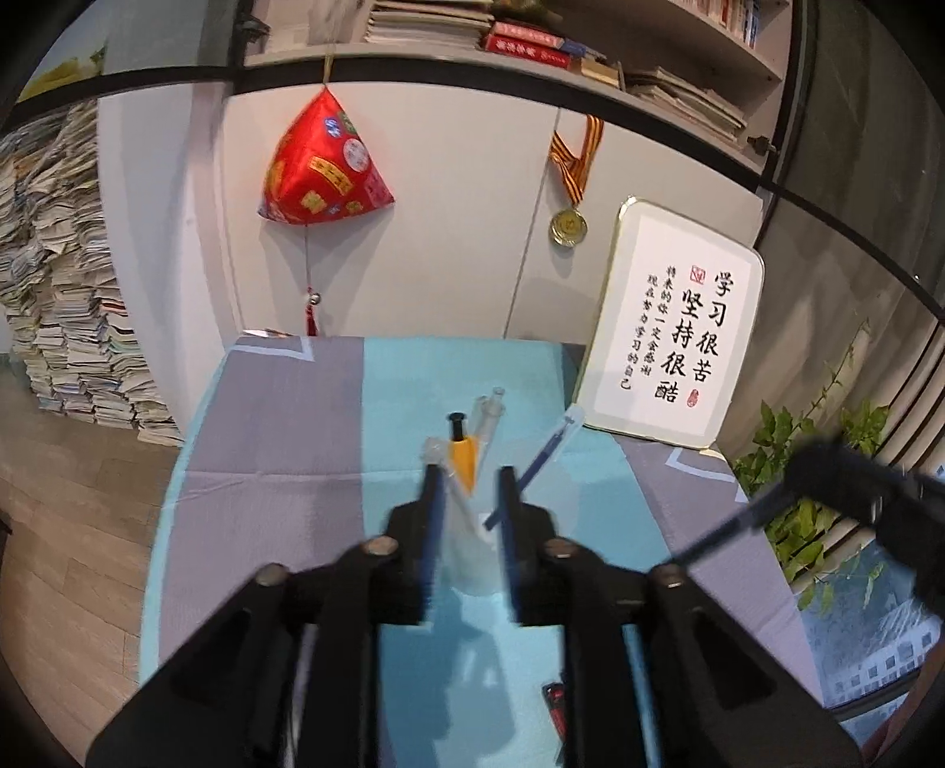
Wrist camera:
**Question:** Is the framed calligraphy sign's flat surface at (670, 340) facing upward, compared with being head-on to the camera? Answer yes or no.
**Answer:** No

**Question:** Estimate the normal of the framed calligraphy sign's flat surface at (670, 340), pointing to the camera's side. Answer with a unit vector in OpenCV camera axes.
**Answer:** [-0.07, 0.26, -0.96]

